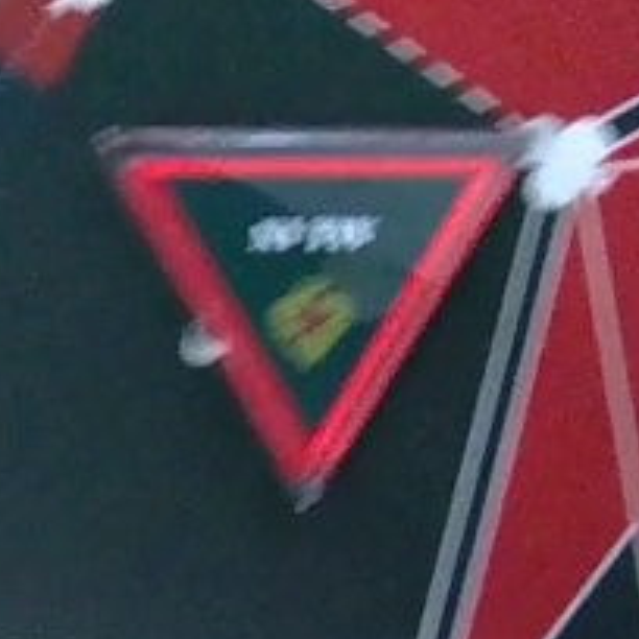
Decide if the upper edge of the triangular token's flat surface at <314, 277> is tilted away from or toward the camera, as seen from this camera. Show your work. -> Normal (right, down, forward): [0.09, -0.32, -0.94]
Result: Away
